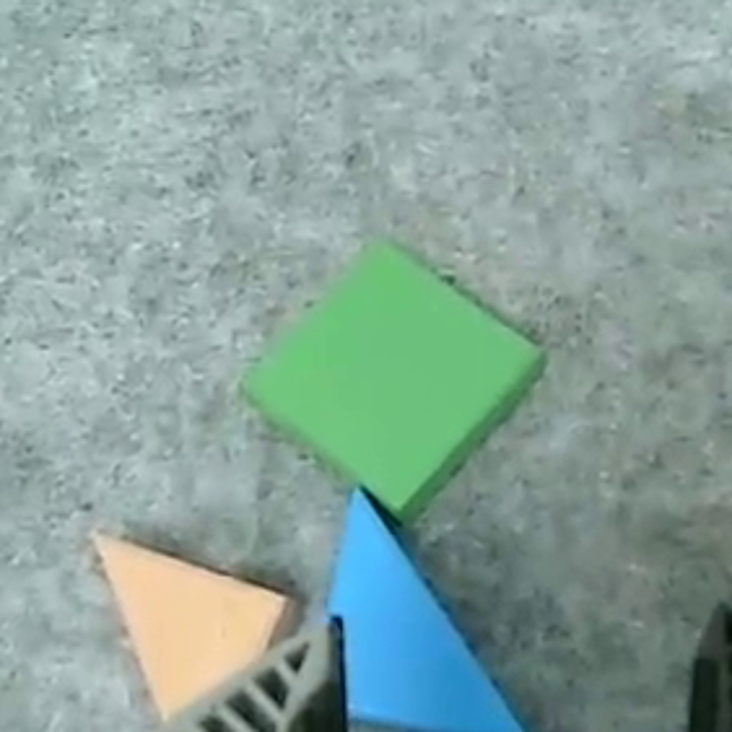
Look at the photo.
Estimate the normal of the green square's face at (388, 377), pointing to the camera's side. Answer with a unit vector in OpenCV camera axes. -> (-0.16, -0.41, -0.90)
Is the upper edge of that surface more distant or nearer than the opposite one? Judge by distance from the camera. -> more distant
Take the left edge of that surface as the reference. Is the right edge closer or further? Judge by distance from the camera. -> closer
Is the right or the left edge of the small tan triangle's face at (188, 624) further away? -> left
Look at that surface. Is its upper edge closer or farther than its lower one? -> farther
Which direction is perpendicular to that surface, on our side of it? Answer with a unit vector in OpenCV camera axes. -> (-0.29, -0.33, -0.90)
